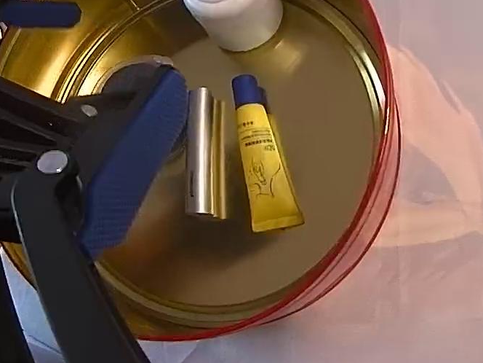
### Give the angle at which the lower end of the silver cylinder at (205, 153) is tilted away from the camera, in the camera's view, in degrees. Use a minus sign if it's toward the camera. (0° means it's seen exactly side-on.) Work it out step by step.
Ends: lower (207, 218); upper (206, 87)
Axis, upper to lower (right, down, forward): x=0.03, y=0.97, z=-0.23
Result: -17

